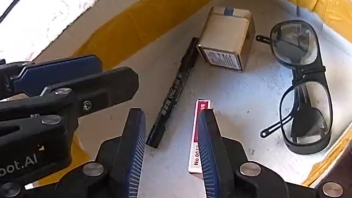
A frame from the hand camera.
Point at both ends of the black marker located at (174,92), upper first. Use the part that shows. (198,38) and (150,147)
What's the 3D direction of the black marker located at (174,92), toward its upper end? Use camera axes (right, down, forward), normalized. x=0.39, y=-0.90, z=0.20
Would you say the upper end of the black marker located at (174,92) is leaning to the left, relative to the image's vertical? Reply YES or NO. NO
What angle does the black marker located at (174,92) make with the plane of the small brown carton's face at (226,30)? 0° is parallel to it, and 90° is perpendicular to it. 3 degrees
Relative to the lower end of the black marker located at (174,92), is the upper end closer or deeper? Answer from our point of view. deeper
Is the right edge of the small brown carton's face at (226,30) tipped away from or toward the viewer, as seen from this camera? toward
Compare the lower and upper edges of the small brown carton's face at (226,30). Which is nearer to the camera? lower
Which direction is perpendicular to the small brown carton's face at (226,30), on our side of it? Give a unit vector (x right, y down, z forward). x=-0.32, y=-0.30, z=-0.90
